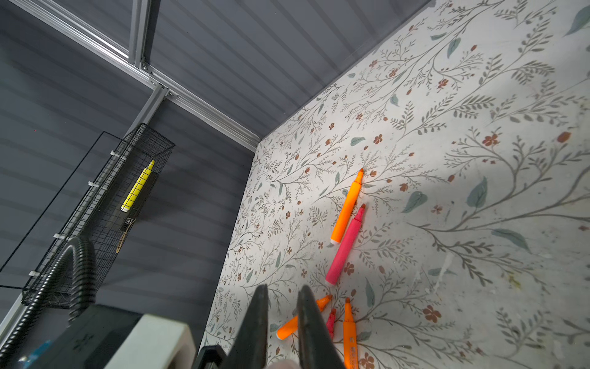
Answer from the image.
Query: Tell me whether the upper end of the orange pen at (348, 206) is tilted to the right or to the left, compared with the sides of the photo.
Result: right
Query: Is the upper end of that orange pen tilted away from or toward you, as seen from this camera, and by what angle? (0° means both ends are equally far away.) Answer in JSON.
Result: {"direction": "away", "degrees": 9}
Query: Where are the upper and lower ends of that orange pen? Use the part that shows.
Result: (363, 168) and (333, 244)
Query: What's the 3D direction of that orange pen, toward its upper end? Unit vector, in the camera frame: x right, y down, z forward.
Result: (0.41, -0.90, 0.14)
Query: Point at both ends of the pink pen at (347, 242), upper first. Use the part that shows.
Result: (364, 204) and (329, 283)
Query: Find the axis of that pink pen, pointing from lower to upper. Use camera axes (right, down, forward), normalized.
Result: (0.45, -0.89, 0.07)
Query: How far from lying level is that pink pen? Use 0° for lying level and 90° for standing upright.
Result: 1 degree
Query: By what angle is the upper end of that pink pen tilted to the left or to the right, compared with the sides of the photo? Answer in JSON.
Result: {"direction": "right", "degrees": 24}
